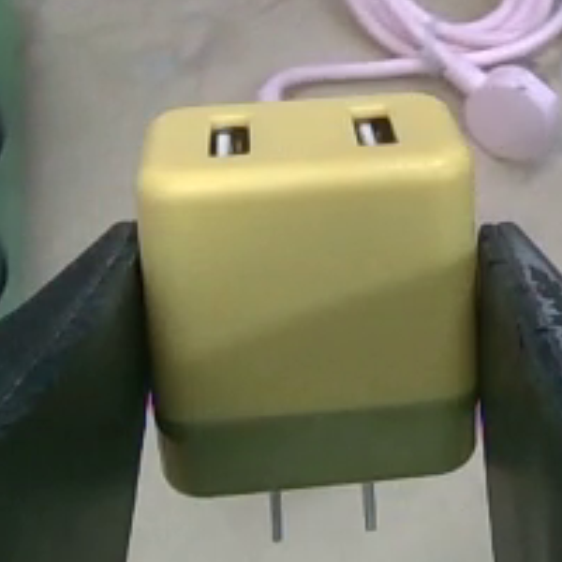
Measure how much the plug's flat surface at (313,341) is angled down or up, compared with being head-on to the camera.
29° down
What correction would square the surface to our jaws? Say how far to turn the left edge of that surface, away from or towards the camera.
turn it 6° away from the camera
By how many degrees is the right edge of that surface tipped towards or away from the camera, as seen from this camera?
4° away
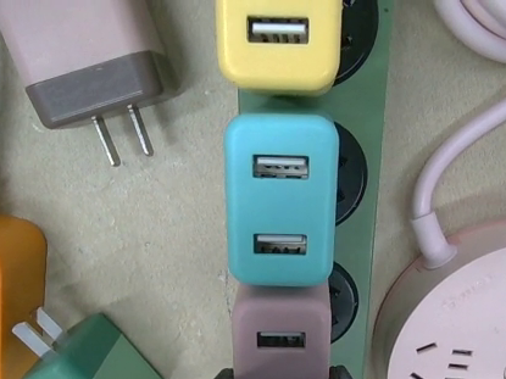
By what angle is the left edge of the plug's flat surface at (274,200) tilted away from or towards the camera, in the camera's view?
4° away
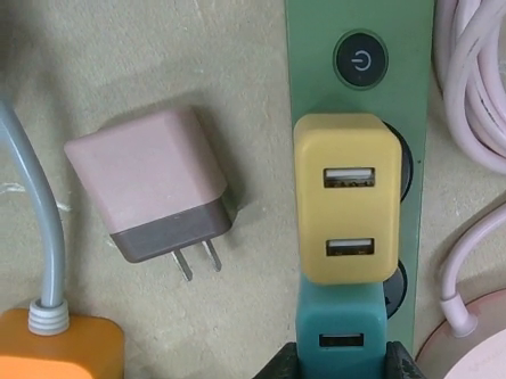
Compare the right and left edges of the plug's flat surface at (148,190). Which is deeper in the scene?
left
